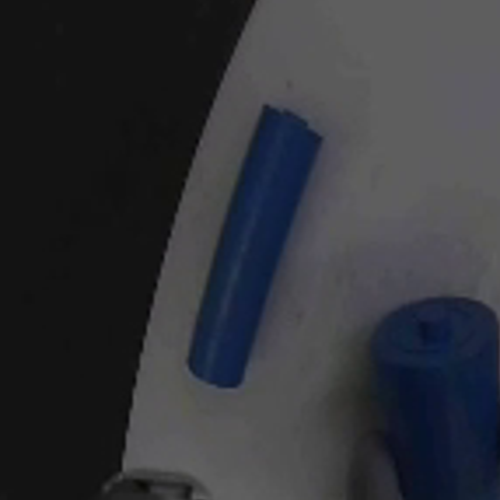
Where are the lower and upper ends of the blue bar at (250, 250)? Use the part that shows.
(212, 385) and (297, 116)

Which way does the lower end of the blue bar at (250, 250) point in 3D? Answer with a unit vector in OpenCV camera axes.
[-0.35, 0.92, 0.16]

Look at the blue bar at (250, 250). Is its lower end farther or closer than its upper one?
Farther.

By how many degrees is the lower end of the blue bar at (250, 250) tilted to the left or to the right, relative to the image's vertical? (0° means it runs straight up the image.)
18° to the left.

